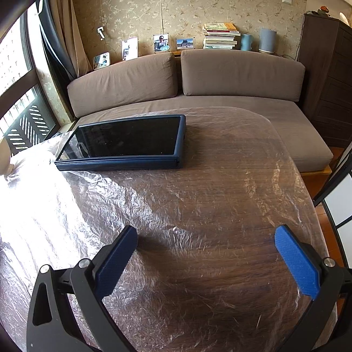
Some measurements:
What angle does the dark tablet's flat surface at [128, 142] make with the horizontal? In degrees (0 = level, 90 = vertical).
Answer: 3°
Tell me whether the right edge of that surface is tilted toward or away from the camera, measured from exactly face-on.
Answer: toward
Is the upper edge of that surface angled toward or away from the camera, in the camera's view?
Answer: away
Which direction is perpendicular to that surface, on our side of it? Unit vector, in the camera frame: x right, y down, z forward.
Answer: x=-0.12, y=-0.58, z=-0.80
